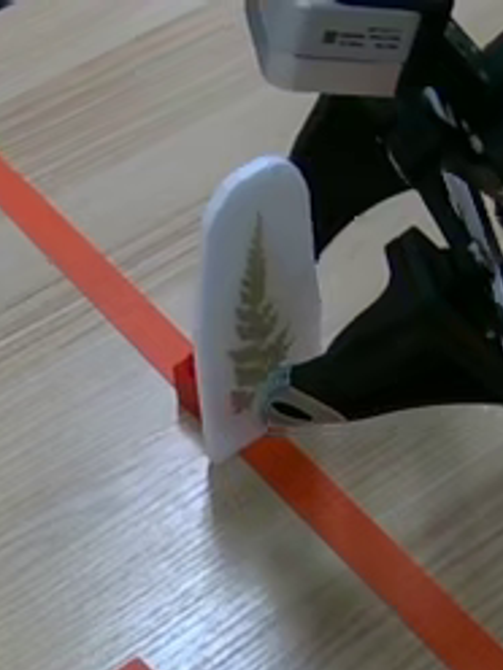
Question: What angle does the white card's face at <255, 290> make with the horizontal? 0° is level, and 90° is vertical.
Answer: 83°

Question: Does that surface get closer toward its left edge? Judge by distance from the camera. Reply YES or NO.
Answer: YES

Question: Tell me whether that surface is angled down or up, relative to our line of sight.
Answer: down

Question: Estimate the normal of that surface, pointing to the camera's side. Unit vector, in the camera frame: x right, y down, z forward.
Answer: x=0.56, y=0.48, z=-0.68

